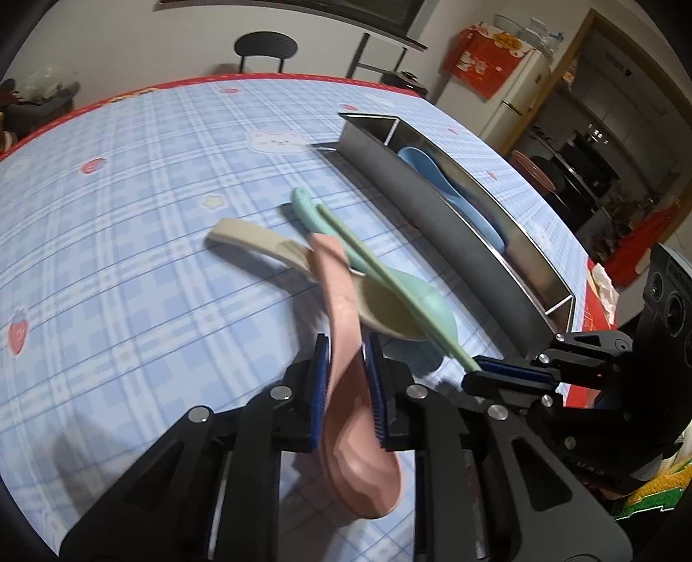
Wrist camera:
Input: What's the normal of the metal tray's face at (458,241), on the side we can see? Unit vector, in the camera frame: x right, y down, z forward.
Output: (-0.78, 0.46, -0.44)
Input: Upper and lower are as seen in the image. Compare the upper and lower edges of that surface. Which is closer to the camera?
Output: the upper edge
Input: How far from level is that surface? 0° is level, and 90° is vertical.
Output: 81 deg
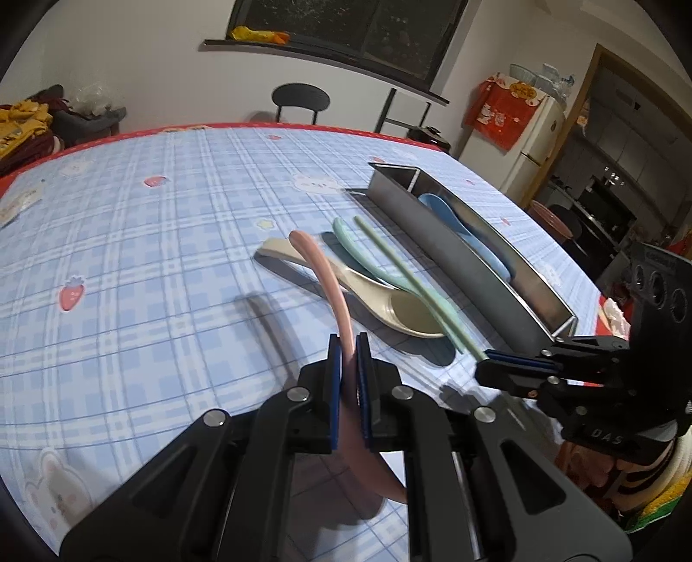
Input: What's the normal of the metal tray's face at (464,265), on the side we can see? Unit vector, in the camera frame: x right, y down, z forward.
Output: (-0.83, 0.32, -0.45)
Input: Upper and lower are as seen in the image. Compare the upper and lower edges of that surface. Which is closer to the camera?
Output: the upper edge
